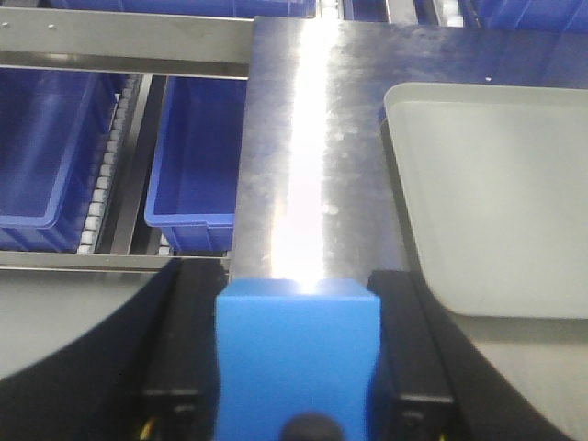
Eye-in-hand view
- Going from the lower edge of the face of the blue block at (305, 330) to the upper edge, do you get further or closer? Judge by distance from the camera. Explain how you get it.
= Normal (right, down, forward): [0.07, 0.28, -0.96]
Result: Closer.
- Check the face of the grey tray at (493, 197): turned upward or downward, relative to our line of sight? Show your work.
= Normal (right, down, forward): [0.05, -0.60, -0.80]
Result: Up.
